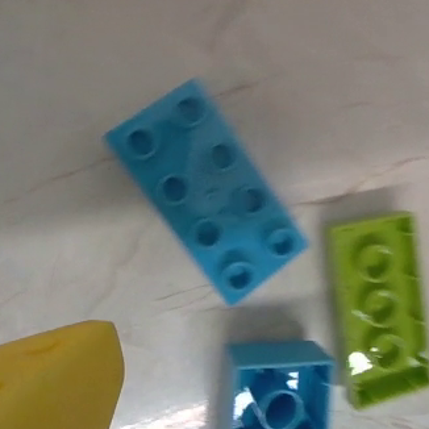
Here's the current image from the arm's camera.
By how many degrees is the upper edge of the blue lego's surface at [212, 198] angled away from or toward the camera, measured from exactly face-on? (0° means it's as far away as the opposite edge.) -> toward by 4°
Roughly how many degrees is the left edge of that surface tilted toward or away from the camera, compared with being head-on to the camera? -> toward by 6°
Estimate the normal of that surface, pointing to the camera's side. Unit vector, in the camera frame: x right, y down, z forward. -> (0.12, 0.10, -0.99)
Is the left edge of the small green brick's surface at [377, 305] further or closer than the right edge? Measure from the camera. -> closer
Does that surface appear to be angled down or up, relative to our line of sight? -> down
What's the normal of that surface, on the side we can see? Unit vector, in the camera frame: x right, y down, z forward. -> (0.21, 0.09, -0.97)
